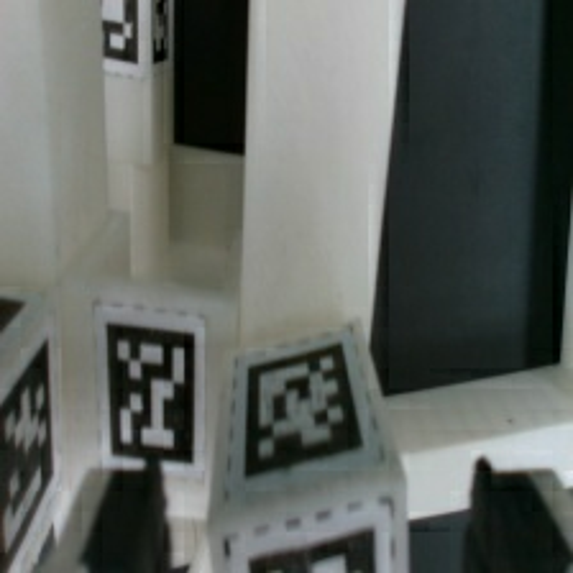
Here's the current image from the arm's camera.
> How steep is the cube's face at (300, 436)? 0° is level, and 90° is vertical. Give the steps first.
Normal (right, down, forward): (-0.14, -0.90, -0.41)
Up: (0.01, 0.33, -0.94)
Result: 85 deg
